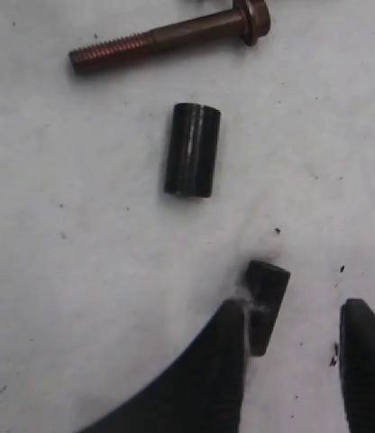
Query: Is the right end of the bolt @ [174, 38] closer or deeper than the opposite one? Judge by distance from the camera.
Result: deeper
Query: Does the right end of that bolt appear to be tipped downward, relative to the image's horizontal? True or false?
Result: false
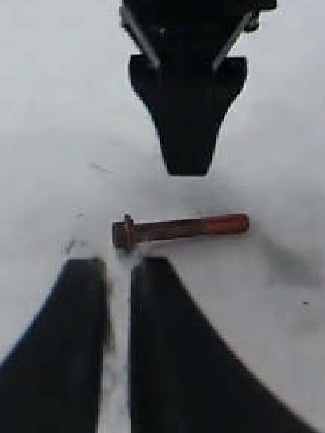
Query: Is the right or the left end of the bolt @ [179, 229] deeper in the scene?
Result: right
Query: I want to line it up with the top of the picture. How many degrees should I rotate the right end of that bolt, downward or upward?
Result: turn it down by 5 deg
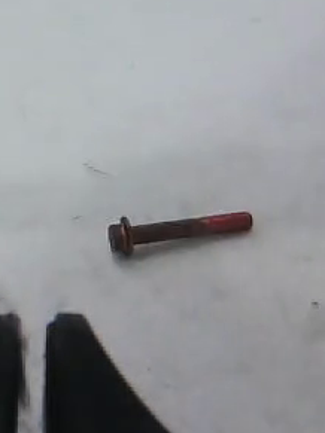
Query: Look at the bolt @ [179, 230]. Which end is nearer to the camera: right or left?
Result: left
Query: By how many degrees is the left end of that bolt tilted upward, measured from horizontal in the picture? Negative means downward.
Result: -8
